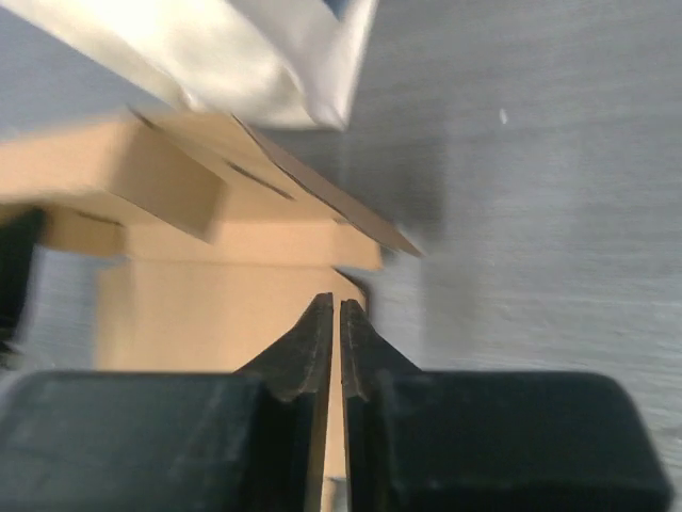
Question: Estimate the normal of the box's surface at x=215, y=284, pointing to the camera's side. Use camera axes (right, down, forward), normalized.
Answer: x=-0.46, y=0.01, z=-0.89

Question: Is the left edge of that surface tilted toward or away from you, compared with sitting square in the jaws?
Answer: away

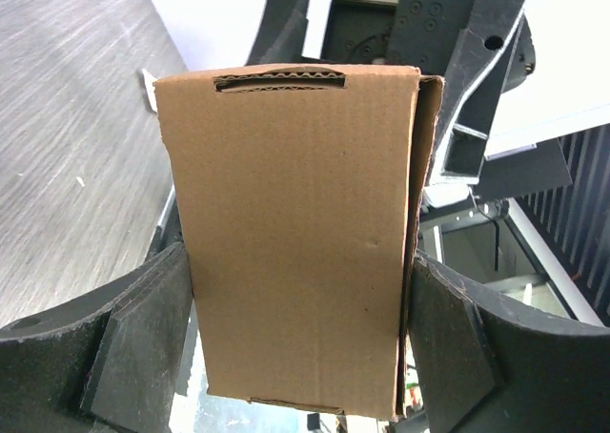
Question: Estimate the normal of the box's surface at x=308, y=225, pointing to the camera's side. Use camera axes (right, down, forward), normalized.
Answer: x=-0.14, y=0.37, z=-0.92

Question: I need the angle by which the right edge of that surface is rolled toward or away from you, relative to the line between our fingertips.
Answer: 9 degrees toward

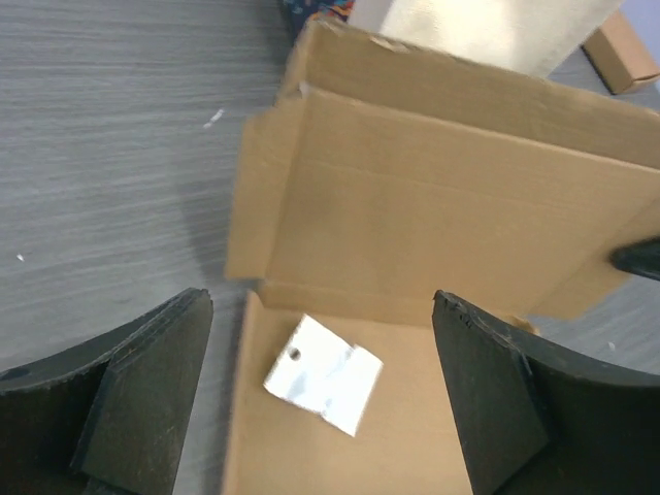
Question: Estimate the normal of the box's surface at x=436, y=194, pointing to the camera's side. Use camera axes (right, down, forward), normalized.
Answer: x=0.04, y=0.78, z=-0.63

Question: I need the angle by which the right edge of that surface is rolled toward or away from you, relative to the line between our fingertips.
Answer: 2 degrees away

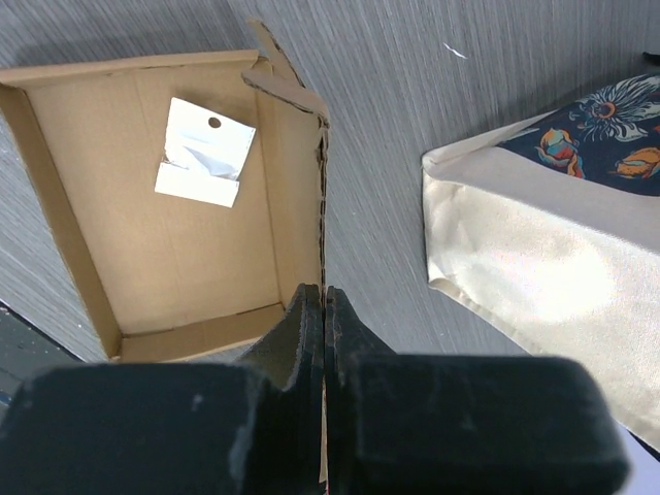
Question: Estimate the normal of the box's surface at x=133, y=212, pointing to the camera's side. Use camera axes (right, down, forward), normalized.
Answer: x=0.33, y=0.48, z=-0.82

